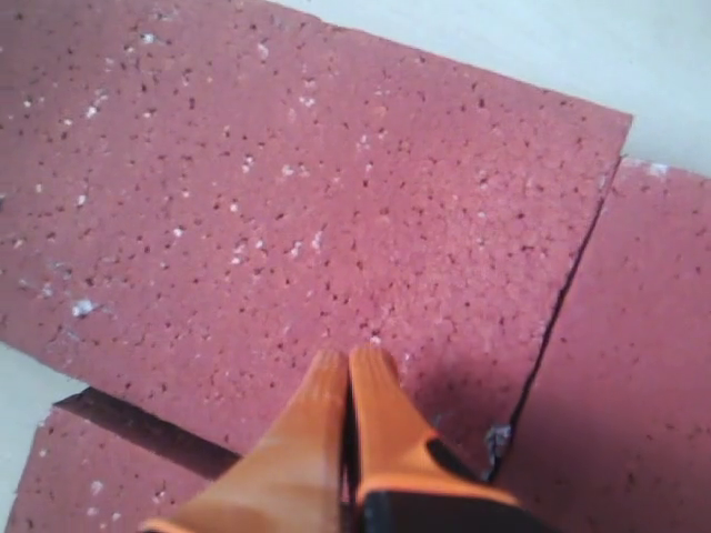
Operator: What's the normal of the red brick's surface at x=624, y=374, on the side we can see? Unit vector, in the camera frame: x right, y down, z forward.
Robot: x=-0.17, y=0.03, z=-0.99
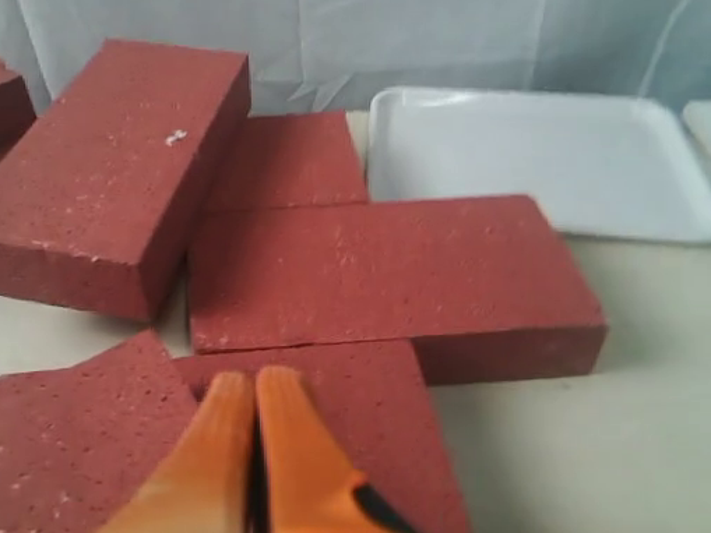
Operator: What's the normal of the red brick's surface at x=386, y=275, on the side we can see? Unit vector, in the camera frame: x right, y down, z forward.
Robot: x=0.05, y=-0.71, z=-0.71
